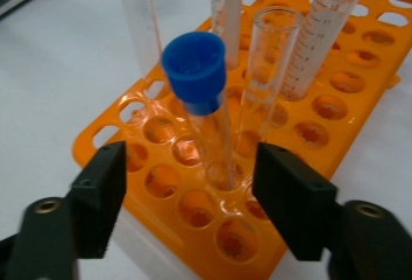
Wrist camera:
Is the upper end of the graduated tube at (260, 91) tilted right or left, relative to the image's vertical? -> Right
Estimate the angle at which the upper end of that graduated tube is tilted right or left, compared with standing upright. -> 0°
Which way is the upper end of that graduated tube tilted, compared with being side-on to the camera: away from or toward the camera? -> Toward
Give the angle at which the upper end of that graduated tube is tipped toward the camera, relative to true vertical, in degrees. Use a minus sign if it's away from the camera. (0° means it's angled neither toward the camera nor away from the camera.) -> -4
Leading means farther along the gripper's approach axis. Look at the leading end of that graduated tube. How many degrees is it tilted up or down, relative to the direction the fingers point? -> 52° down
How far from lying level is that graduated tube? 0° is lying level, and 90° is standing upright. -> 86°
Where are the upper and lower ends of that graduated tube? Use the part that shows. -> (282, 7) and (242, 164)
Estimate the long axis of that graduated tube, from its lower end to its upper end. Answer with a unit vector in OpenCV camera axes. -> [0.01, -0.56, -0.83]
